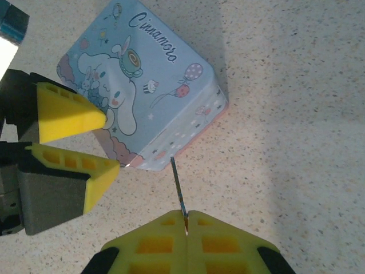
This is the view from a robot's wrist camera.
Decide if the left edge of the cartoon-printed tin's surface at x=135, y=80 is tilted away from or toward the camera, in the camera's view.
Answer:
away from the camera
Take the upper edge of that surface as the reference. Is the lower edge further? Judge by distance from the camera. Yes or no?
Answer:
no
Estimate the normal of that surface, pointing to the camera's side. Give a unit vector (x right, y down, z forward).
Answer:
[-0.39, -0.20, -0.90]
